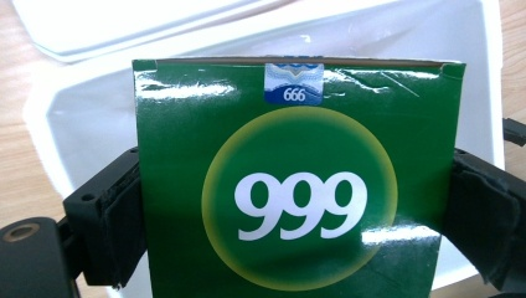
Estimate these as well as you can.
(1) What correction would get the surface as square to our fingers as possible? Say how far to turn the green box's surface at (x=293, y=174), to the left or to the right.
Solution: turn it left by 3°
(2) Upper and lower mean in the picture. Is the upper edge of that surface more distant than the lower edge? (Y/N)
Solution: N
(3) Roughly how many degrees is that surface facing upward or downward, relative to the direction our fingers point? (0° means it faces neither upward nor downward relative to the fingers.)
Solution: up by 6°
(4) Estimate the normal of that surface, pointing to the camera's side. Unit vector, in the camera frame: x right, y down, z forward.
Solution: (0.05, 0.19, -0.98)
